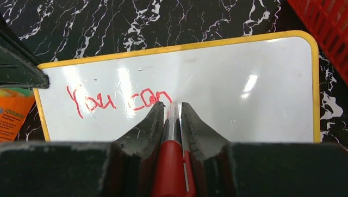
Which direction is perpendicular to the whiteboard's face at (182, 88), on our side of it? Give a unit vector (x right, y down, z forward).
(-0.16, 0.18, -0.97)
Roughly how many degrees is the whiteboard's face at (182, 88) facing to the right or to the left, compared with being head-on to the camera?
Left by 7 degrees
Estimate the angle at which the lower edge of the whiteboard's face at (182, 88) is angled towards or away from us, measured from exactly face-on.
Away by 8 degrees
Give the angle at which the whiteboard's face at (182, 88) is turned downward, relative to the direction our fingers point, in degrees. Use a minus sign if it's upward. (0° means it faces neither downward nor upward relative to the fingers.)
-44
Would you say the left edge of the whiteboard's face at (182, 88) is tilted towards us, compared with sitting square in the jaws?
No
